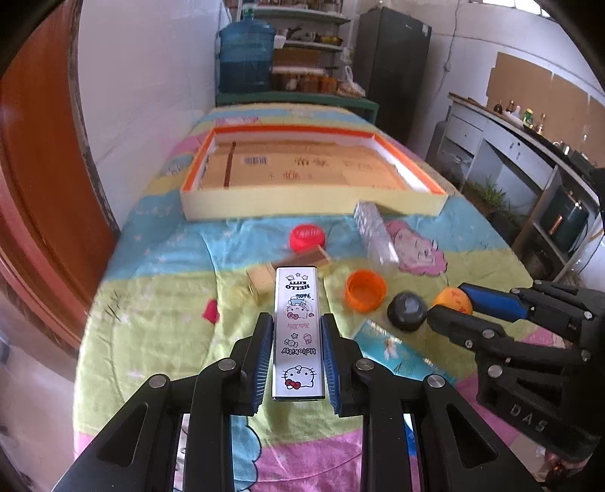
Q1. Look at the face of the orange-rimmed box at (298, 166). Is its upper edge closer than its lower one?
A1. No

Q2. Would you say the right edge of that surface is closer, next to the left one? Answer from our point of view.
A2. No

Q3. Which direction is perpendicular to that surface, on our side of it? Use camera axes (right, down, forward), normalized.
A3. x=0.10, y=-0.71, z=-0.69

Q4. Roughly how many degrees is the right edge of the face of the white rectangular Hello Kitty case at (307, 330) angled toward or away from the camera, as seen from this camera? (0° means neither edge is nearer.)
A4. 6 deg away

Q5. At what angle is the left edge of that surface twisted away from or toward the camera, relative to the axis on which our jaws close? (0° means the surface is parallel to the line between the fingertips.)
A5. 3 deg toward

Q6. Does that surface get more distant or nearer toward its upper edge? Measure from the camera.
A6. More distant

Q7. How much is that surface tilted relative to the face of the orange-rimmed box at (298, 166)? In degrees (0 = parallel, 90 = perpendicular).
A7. 6 deg

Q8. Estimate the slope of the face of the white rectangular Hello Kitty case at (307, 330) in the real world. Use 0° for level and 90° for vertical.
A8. 6 deg

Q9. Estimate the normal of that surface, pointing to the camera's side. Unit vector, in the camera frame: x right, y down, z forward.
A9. x=0.07, y=-0.64, z=-0.76

